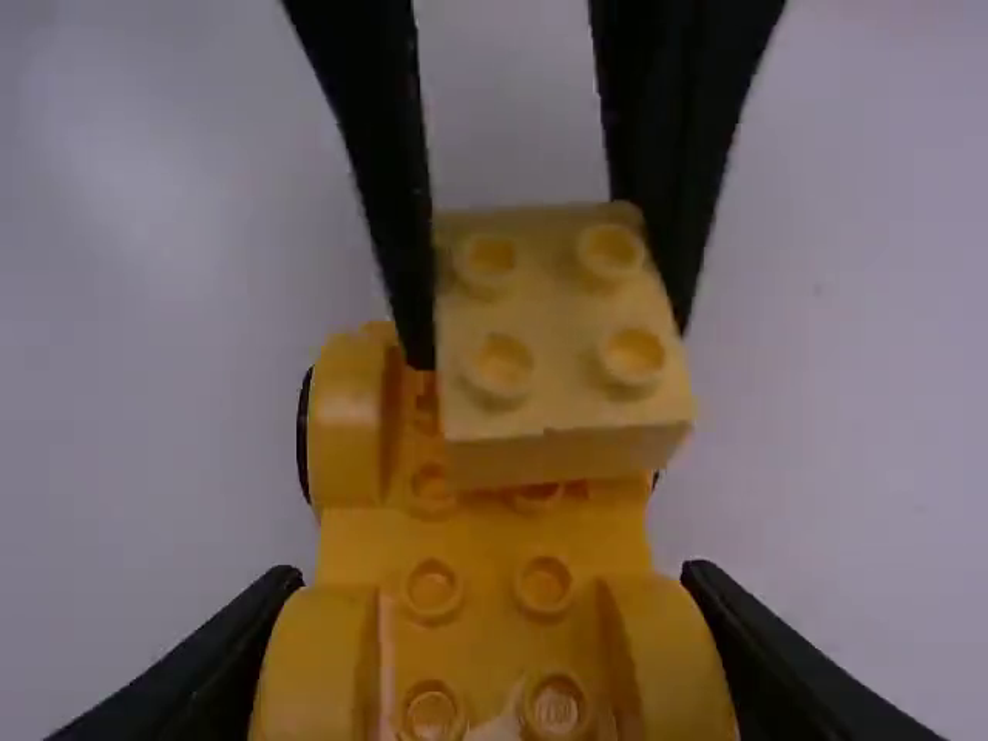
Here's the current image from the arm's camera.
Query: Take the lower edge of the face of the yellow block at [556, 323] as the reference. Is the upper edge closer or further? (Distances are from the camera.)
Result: Further.
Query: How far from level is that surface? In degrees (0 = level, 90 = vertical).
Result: 13°.
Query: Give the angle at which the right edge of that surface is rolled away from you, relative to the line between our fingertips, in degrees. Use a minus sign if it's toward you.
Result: 1
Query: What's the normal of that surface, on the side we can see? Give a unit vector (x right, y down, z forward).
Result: [0.01, -0.43, -0.90]
